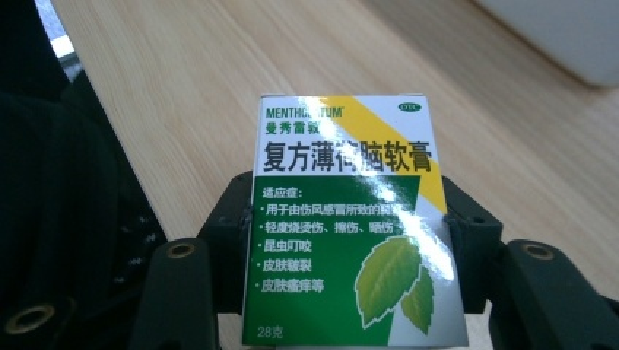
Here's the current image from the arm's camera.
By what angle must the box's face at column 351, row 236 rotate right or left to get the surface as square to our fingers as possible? Turn it right by 2 degrees
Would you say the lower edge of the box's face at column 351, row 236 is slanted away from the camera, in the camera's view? No
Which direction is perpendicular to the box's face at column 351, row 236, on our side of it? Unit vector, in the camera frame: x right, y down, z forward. (-0.01, -0.42, -0.91)
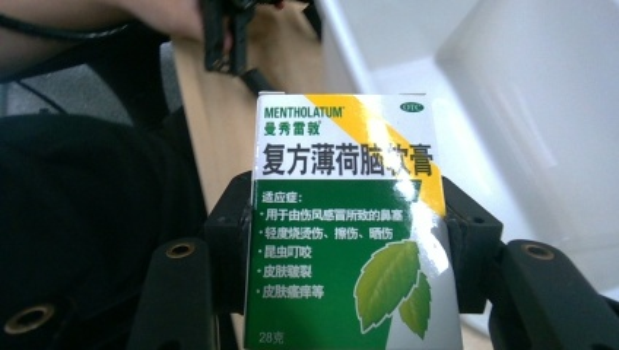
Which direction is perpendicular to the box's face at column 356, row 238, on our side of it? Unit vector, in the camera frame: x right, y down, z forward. (-0.01, -0.29, -0.96)
